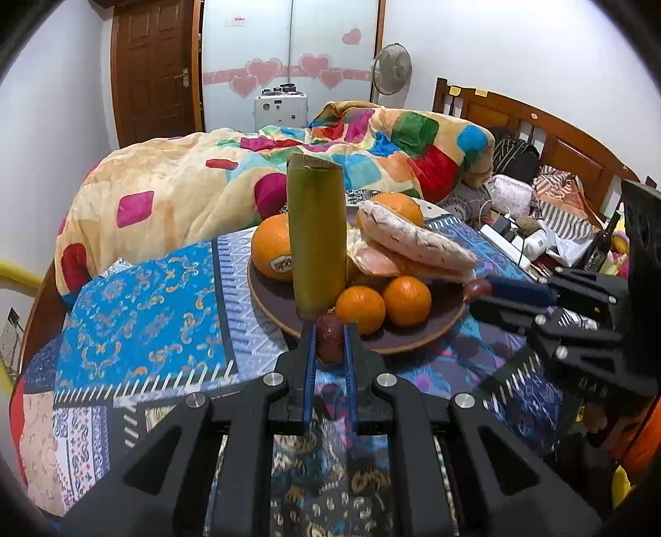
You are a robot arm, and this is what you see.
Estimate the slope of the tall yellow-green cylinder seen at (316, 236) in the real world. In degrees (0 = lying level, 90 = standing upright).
76°
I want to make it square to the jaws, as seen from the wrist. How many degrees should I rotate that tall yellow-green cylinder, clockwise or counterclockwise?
turn it clockwise by 1°
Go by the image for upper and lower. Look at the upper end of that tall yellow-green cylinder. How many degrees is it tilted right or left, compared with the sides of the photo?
left by 1°
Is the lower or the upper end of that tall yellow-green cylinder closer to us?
upper
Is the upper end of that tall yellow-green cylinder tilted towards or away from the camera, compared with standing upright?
away
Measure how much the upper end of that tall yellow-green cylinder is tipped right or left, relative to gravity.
left by 1°
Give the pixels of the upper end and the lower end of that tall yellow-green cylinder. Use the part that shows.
(315, 152) and (319, 320)
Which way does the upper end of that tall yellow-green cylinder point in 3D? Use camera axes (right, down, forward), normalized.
[0.00, -0.89, -0.45]
